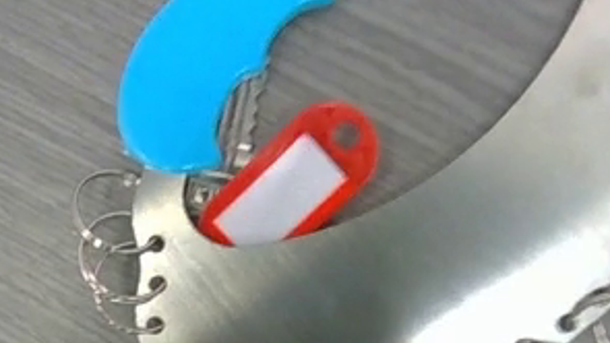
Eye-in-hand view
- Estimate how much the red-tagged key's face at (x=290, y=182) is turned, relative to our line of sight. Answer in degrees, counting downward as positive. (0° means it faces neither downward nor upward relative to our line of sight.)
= 1
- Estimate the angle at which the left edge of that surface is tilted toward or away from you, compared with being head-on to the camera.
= Away from me by 1 deg.
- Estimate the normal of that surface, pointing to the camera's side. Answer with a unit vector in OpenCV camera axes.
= x=-0.01, y=0.00, z=-1.00
